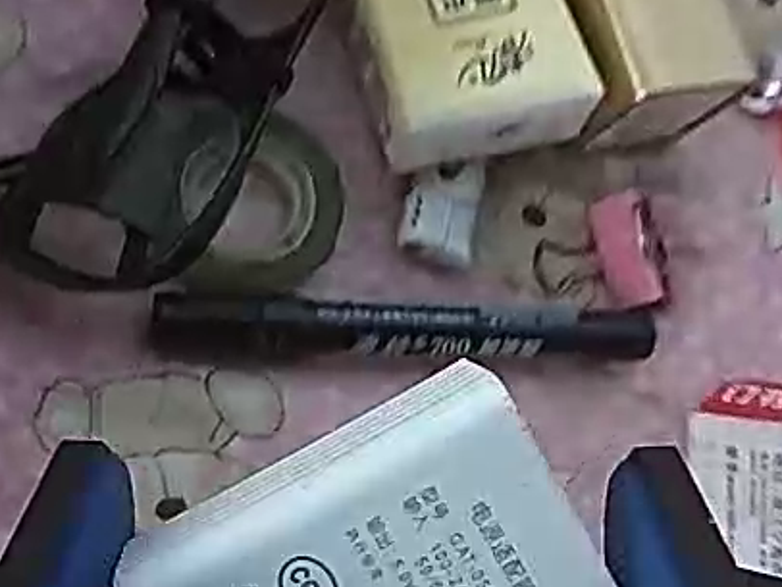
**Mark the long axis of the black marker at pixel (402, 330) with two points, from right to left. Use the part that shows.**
(656, 333) and (149, 323)

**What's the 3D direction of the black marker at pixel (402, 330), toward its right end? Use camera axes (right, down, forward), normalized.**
x=0.94, y=0.03, z=0.35

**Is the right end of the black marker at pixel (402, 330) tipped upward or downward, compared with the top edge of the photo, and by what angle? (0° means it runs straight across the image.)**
downward by 1°

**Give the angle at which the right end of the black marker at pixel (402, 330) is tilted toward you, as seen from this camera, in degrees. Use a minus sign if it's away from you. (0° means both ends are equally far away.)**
-22

